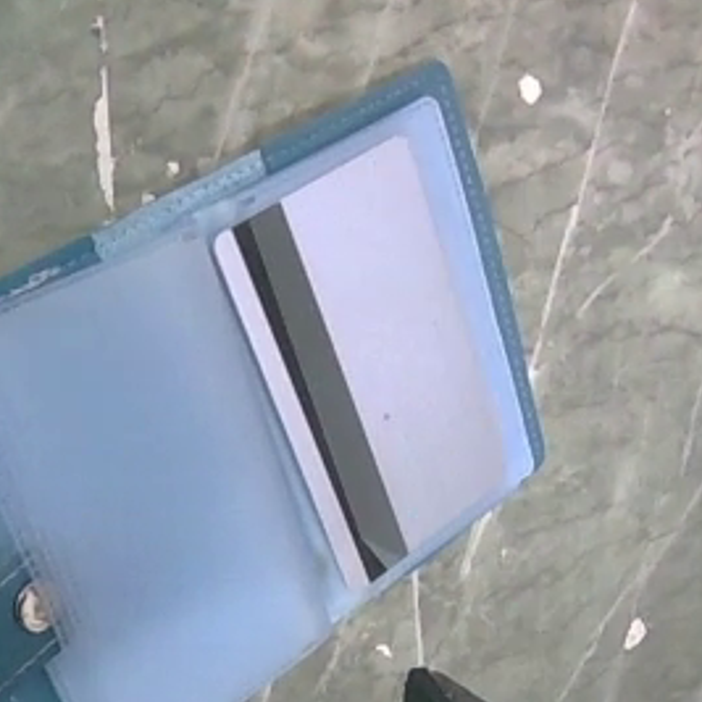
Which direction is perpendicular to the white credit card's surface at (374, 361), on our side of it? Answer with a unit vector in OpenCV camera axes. [0.65, 0.02, -0.76]
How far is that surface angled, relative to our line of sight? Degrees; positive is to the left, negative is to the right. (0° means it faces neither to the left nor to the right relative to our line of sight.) -42
